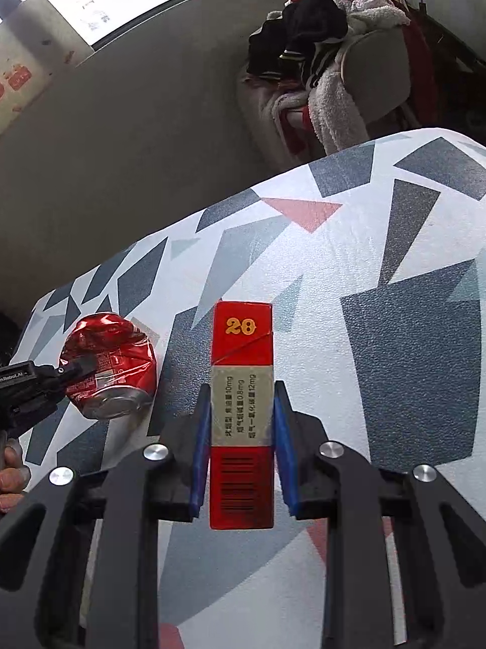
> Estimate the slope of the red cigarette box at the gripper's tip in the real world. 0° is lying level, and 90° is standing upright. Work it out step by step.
Ends: upper <241, 301>; lower <242, 530>
Axis, lower to upper (right, down, forward): x=-0.01, y=-0.94, z=0.34
Up: x=-0.48, y=-0.55, z=-0.68
Result: 17°.
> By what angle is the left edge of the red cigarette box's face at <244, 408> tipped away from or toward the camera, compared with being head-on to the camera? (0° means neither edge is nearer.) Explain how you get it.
Normal (right, down, forward): x=0.04, y=-0.34, z=-0.94
Result: Toward by 2°.
